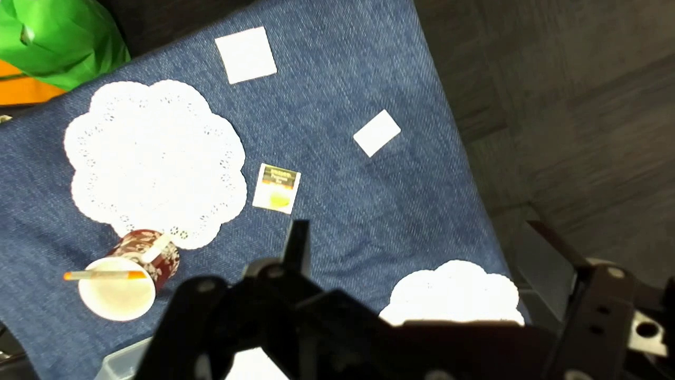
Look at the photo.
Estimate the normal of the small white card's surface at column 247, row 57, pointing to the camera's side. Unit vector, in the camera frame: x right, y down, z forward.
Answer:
(0.03, 0.31, -0.95)
